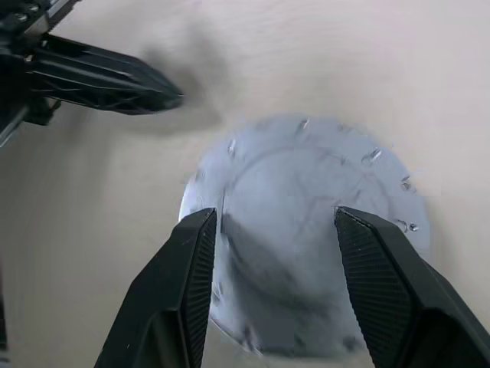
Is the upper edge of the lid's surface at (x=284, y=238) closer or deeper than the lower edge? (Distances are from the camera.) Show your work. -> Normal (right, down, forward): [-0.11, -0.42, -0.90]
Result: deeper
